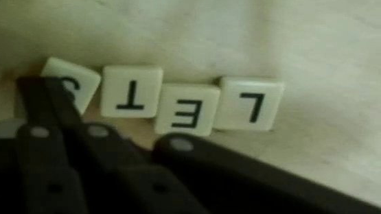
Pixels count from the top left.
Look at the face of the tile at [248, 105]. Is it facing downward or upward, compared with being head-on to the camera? downward
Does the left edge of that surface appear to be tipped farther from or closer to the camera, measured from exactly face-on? closer to the camera
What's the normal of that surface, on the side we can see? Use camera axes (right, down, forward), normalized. (0.30, 0.54, -0.78)
